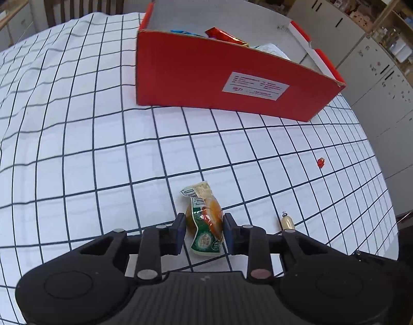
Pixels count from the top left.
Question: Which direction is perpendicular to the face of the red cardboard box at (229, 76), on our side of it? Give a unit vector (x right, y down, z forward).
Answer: [0.09, 0.93, -0.34]

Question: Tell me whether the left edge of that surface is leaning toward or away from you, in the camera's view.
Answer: toward

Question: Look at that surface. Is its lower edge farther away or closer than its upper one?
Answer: farther away

